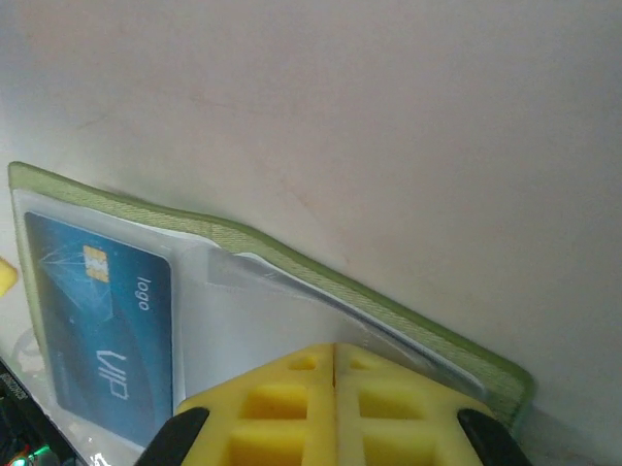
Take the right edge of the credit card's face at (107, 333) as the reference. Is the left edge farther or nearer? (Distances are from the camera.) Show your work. Normal (right, down, forward): [-0.35, 0.39, -0.85]
Result: farther
